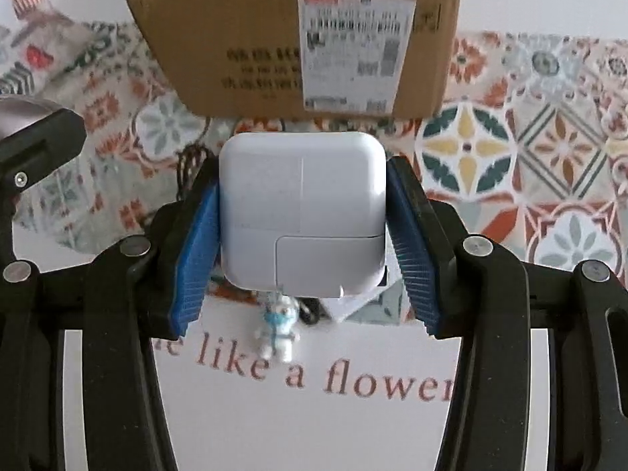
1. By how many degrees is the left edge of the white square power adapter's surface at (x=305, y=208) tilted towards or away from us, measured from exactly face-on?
Away by 4°
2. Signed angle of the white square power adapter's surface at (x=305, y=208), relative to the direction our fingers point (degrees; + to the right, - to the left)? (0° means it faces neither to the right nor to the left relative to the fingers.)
-6
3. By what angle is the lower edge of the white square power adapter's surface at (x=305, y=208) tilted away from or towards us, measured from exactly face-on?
Away by 1°
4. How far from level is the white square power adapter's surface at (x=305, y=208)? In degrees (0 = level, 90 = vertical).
23°
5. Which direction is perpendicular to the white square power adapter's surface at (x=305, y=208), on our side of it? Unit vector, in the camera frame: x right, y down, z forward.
(-0.06, 0.07, -1.00)
